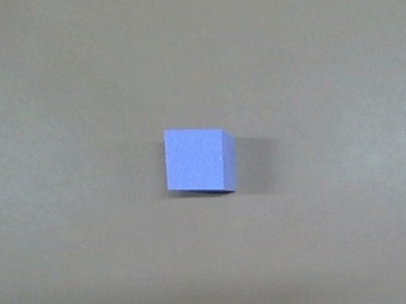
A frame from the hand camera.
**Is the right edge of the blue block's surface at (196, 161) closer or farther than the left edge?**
closer

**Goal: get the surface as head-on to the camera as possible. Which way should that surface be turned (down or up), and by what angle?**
turn it up by 2 degrees

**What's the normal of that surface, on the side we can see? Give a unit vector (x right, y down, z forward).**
x=-0.27, y=0.01, z=-0.96

